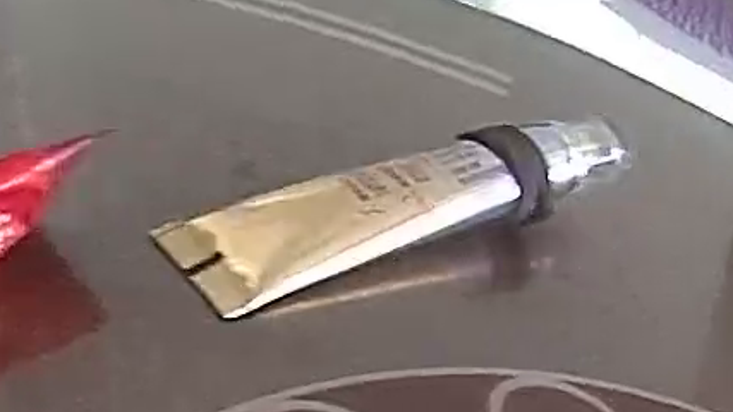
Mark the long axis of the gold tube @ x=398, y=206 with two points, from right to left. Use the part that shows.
x=623, y=139 and x=174, y=286
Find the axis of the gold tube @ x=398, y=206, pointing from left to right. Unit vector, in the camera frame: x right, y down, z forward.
(0.82, -0.31, 0.48)
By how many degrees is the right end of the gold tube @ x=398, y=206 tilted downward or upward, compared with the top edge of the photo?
up by 18°
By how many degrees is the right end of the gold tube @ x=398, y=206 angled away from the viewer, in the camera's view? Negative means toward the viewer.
32
